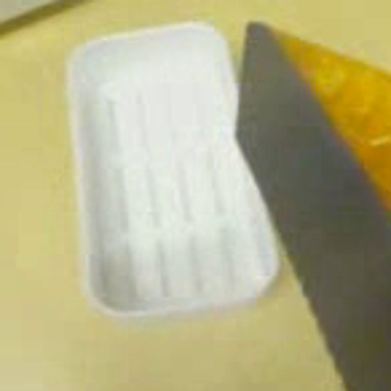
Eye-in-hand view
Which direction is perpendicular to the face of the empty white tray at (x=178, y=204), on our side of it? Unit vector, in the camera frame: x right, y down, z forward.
[-0.05, -0.27, -0.96]
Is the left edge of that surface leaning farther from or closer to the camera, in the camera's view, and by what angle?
4 deg farther
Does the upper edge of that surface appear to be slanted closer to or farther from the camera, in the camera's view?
farther
